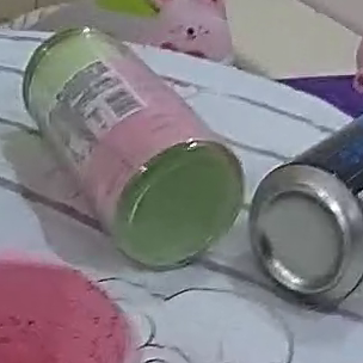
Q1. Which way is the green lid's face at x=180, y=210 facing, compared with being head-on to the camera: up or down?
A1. down

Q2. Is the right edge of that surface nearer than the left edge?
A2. no

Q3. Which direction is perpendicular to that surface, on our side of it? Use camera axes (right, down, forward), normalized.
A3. x=0.49, y=0.46, z=-0.74

